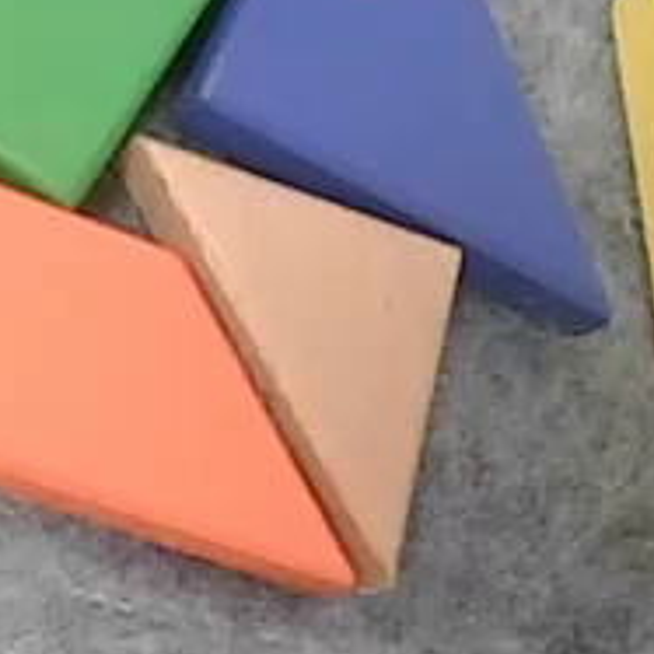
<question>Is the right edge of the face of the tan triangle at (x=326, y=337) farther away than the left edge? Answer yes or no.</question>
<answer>yes</answer>
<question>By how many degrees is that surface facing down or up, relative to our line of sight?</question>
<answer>up by 13°</answer>
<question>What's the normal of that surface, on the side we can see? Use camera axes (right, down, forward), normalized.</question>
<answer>(0.39, -0.21, -0.90)</answer>
